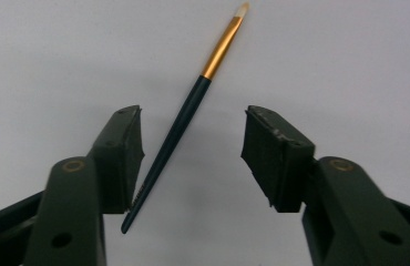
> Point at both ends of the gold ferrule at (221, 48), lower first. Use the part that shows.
(206, 77) and (238, 16)
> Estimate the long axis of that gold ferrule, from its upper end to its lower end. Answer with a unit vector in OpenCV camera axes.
(-0.48, 0.86, 0.17)
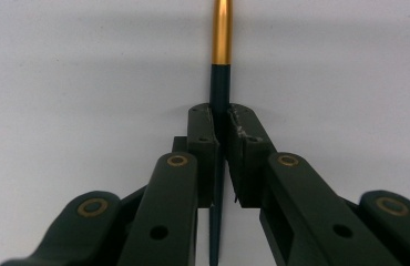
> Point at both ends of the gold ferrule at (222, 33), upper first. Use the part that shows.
(224, 0) and (220, 64)
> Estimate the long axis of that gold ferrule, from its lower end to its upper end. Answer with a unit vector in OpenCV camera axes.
(0.04, -0.94, -0.35)
